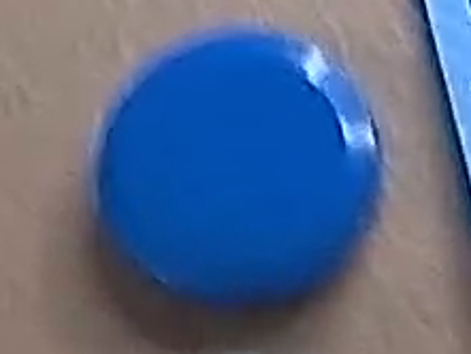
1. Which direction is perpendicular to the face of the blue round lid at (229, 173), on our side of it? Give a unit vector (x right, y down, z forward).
x=-0.18, y=-0.24, z=-0.95
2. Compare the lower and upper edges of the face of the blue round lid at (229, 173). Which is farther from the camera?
the upper edge
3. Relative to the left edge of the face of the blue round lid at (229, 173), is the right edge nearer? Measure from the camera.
yep
